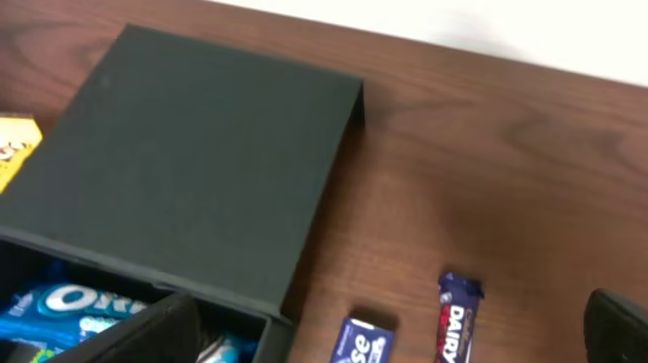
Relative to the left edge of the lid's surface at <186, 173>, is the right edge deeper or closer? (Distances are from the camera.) closer
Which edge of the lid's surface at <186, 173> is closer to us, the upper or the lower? the lower edge
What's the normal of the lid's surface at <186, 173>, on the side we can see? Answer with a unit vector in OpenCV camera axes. x=-0.09, y=-0.41, z=-0.91
